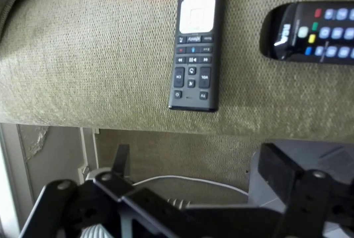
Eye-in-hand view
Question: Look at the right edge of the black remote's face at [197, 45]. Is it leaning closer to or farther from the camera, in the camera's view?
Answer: Closer

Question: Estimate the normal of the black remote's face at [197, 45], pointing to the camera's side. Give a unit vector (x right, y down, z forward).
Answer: x=-0.26, y=0.04, z=-0.96

